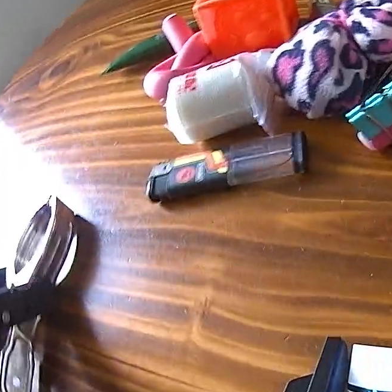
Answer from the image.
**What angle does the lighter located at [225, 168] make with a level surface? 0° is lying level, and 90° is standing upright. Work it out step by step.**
Ends: right [307, 150]; left [145, 189]
Axis, left to right (right, down, forward): (0.90, -0.20, -0.38)
Up: (-0.45, -0.54, -0.71)
Result: 2°

